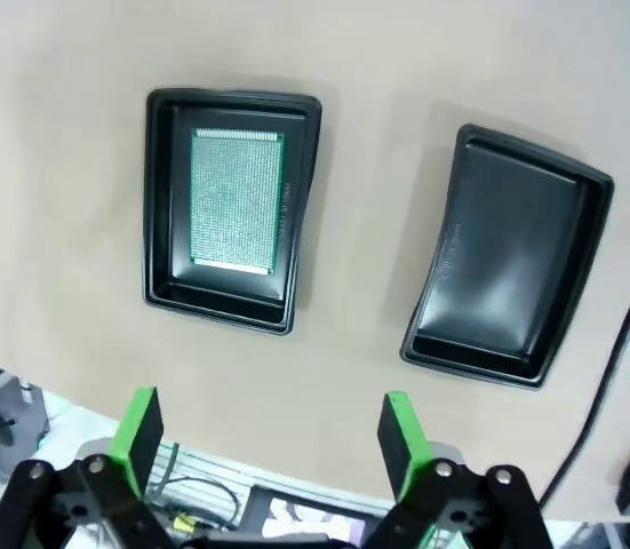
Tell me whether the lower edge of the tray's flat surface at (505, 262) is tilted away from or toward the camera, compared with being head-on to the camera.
Away.

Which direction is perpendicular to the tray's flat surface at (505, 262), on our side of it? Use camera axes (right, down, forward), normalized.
[-0.14, 0.32, -0.94]

